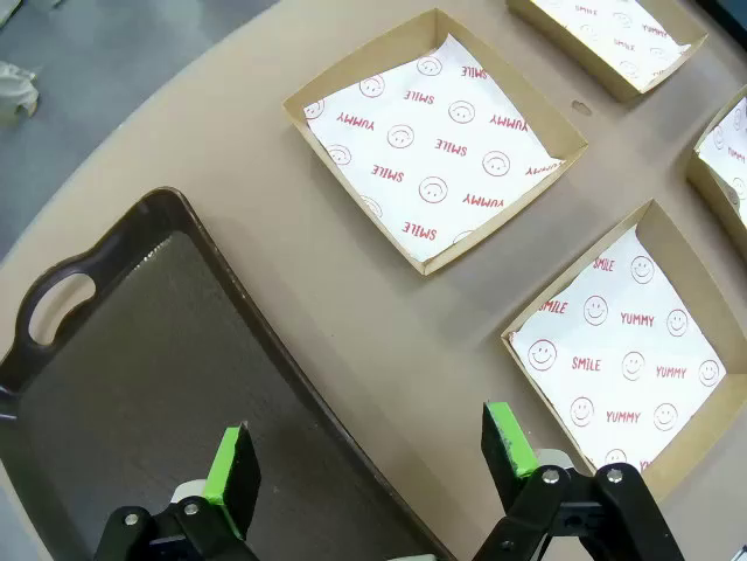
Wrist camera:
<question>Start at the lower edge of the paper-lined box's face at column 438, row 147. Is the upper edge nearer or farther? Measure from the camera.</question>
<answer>Farther.</answer>
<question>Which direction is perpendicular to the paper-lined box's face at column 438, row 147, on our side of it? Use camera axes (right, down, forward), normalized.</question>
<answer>[-0.11, -0.16, -0.98]</answer>
